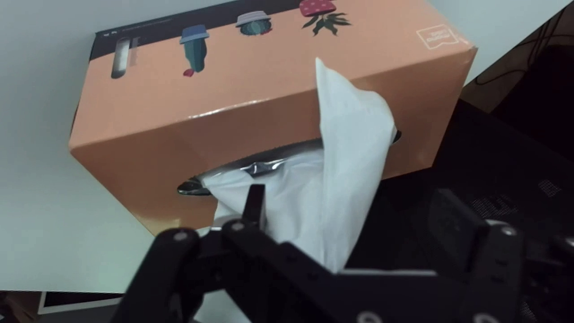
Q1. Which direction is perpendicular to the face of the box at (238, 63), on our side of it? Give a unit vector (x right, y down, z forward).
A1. [-0.11, -0.60, -0.80]

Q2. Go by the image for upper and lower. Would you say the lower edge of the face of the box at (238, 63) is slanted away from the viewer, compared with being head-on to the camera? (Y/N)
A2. N

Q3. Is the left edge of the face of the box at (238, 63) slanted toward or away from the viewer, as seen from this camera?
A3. away

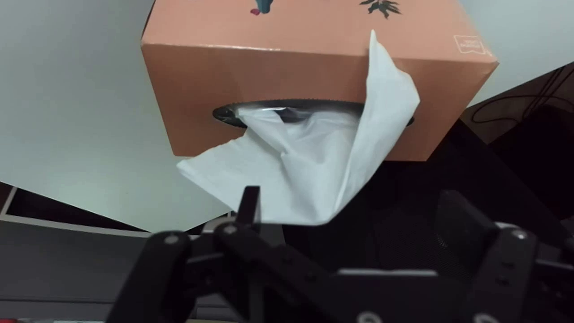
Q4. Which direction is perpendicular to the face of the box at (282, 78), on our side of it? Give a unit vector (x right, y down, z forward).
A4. [0.05, 0.80, -0.60]

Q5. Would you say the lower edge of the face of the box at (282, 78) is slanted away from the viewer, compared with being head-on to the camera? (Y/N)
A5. Y

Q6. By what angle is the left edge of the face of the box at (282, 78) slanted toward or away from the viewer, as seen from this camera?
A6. 3° toward

